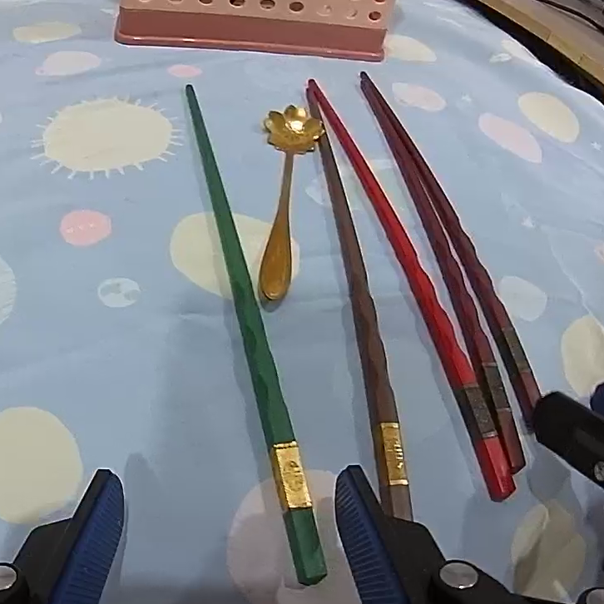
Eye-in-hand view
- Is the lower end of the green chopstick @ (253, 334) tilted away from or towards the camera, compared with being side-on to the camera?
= Towards.
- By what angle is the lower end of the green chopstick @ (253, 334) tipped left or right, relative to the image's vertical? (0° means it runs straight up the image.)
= Right by 14 degrees.
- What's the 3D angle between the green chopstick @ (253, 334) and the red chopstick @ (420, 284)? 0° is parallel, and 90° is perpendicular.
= 1 degree.
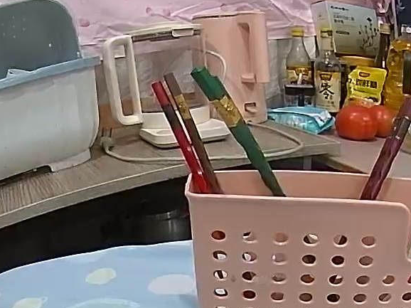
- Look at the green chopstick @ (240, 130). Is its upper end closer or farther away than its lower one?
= Closer.
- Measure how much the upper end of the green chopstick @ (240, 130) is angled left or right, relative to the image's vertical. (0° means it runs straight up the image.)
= Left by 32 degrees.
